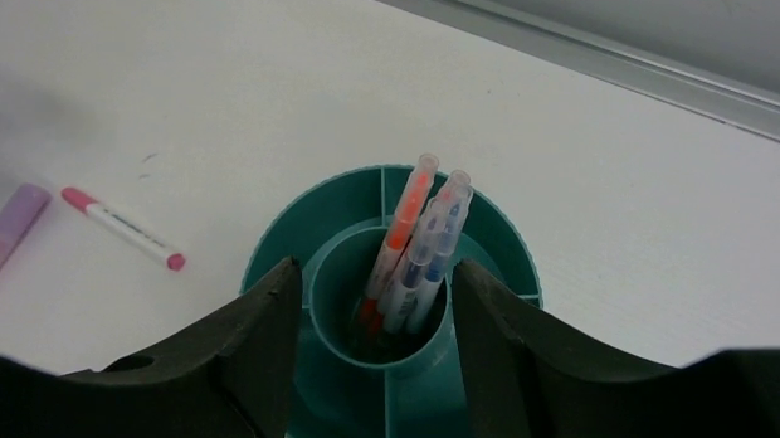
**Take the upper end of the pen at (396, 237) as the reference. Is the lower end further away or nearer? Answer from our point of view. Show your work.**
Ends: lower (360, 322); upper (432, 154)
Axis, upper to lower (right, down, forward): (-0.25, 0.64, 0.73)
Result: Further away.

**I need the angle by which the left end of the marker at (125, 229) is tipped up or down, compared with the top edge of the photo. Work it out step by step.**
Ends: left (62, 189); right (183, 265)
Result: 32 degrees up.

